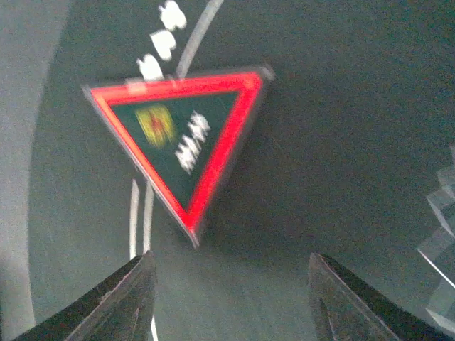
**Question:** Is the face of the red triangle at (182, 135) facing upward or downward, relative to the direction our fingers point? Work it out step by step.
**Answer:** Normal (right, down, forward): x=-0.03, y=0.06, z=-1.00
Fingers: x=0.01, y=-0.43, z=0.90
Result: up

